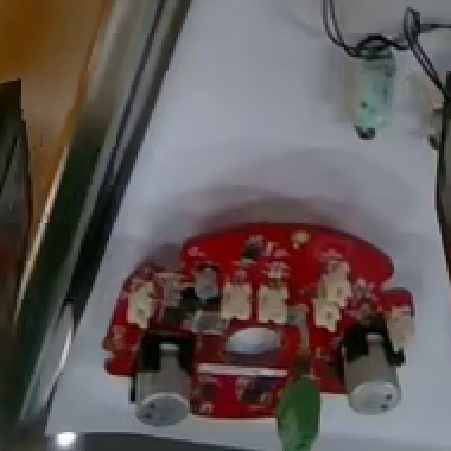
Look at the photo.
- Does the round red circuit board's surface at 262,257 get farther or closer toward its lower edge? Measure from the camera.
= Farther.
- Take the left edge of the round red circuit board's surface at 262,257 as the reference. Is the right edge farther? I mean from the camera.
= Yes.
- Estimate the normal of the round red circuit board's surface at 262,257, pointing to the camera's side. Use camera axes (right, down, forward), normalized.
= [0.08, 0.81, -0.58]
